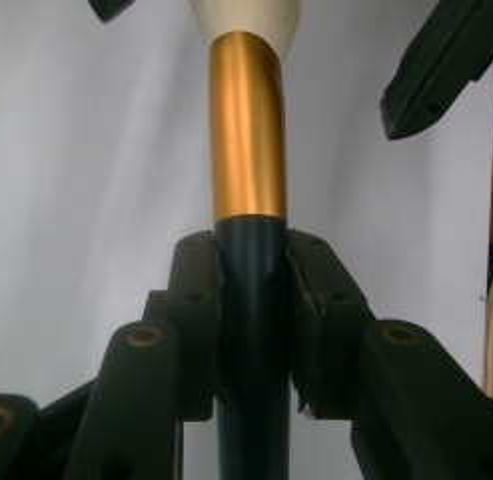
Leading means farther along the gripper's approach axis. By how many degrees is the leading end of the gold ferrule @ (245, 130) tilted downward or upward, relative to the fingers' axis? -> 62 degrees upward.
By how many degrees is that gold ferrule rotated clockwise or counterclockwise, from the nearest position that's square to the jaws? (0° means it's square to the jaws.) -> 2 degrees counterclockwise.
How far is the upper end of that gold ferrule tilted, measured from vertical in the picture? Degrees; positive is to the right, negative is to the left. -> -3
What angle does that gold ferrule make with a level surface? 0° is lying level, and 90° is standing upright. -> 6 degrees.
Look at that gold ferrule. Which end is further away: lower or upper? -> The upper end.
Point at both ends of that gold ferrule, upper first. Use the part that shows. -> (240, 31) and (250, 220)
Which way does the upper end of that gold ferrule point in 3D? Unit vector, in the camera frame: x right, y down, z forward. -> (-0.05, -0.98, 0.19)
